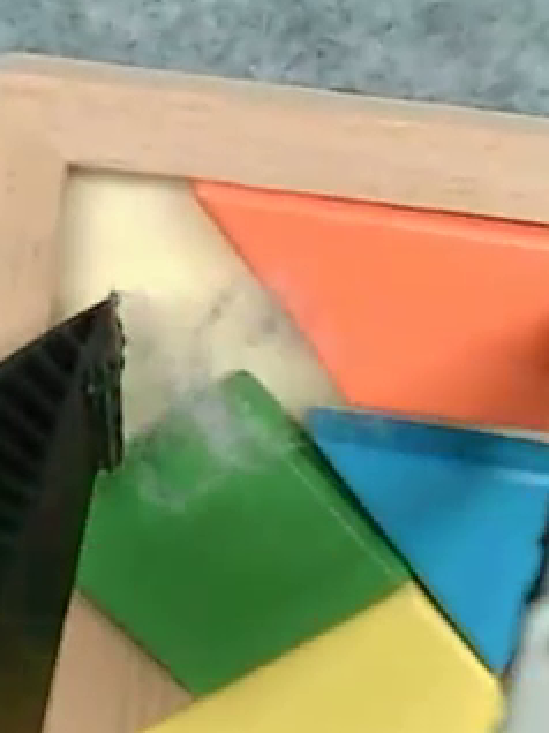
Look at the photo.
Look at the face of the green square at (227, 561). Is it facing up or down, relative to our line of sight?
down

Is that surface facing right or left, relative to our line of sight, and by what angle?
right by 1°

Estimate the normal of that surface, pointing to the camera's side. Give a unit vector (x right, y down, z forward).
[0.05, 0.52, -0.86]

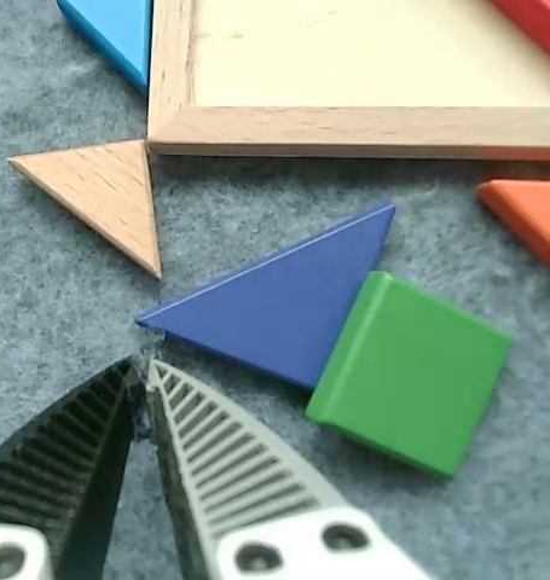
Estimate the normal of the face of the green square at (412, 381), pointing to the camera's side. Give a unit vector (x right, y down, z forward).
[0.33, 0.01, -0.94]

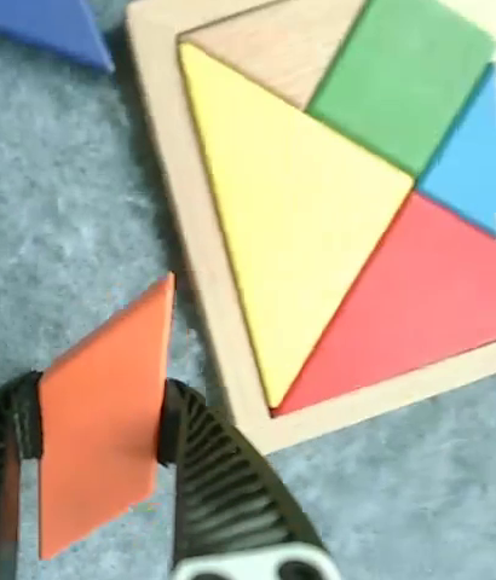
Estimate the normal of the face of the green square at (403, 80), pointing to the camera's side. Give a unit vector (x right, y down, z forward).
[0.28, 0.25, -0.92]

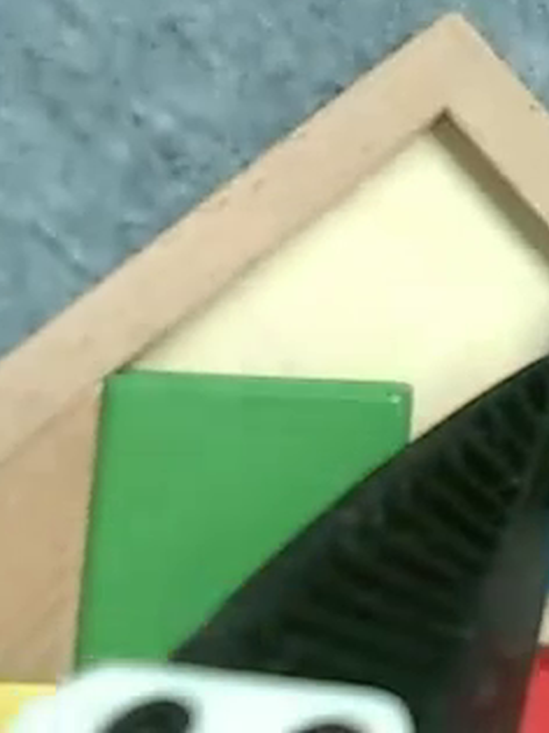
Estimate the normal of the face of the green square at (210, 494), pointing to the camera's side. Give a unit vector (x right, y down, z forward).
[-0.20, 0.07, -0.98]

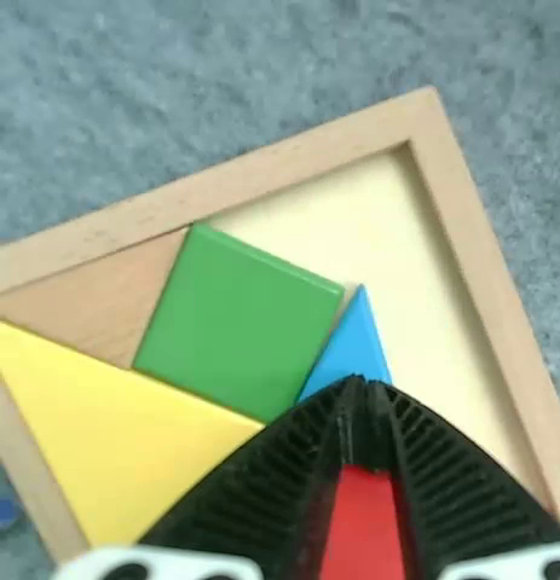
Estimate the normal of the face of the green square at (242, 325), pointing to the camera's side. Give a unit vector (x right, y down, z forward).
[-0.16, 0.10, -0.98]

